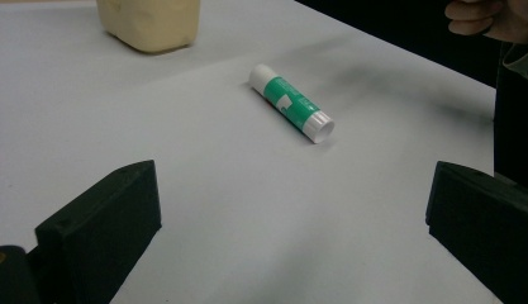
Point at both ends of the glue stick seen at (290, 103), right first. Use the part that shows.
(327, 135) and (253, 70)
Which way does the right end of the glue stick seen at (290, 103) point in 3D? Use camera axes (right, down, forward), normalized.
[0.60, 0.65, -0.47]
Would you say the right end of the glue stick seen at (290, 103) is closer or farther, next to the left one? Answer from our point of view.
closer
